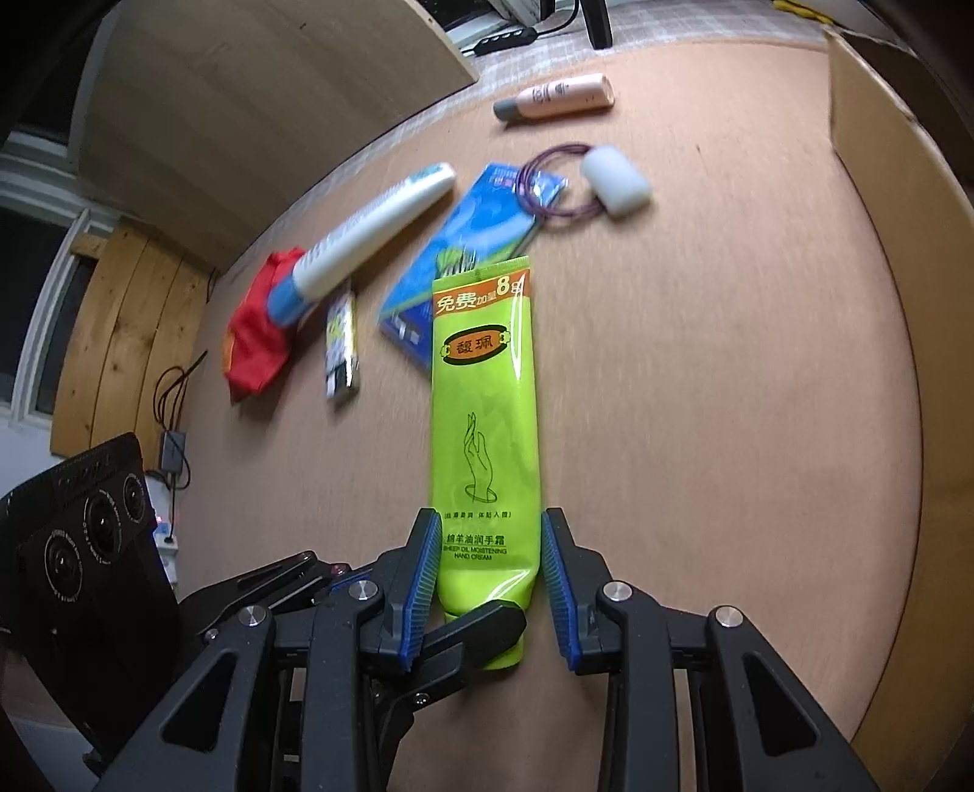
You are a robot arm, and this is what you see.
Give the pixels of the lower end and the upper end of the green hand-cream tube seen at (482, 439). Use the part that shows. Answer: (491, 620) and (473, 257)
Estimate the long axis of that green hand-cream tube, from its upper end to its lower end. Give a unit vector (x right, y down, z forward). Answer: [0.05, 0.93, -0.36]
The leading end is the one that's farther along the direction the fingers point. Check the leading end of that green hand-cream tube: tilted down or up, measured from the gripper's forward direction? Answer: up
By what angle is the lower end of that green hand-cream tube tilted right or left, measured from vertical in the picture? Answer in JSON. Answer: {"direction": "right", "degrees": 3}
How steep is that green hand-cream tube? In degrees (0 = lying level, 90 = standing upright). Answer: 3°
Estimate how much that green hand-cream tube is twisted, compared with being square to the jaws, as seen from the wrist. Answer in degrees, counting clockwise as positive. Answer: -4
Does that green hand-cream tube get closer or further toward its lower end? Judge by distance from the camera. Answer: closer
